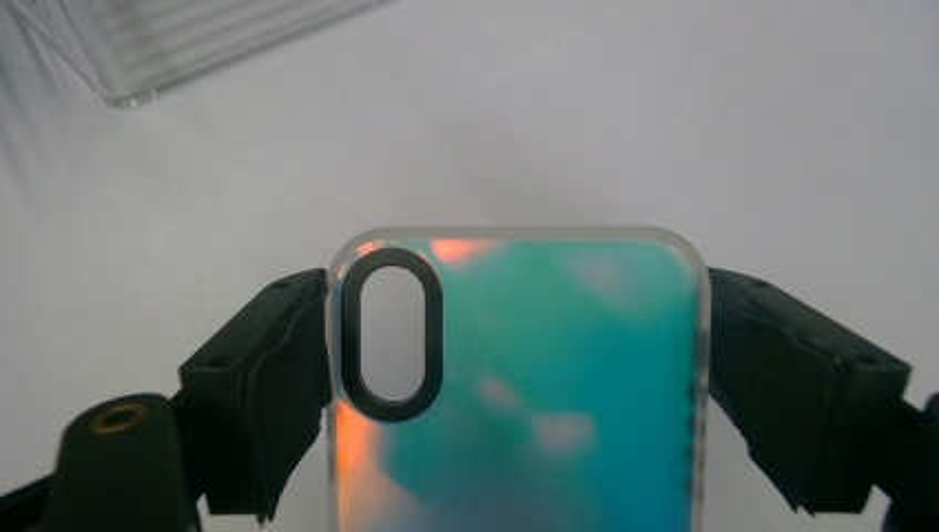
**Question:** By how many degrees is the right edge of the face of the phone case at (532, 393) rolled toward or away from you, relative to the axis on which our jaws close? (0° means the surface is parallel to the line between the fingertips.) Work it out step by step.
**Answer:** Normal (right, down, forward): (-0.02, 0.07, -1.00)
Line between the fingertips: (1.00, 0.01, 0.01)
Result: toward by 2°

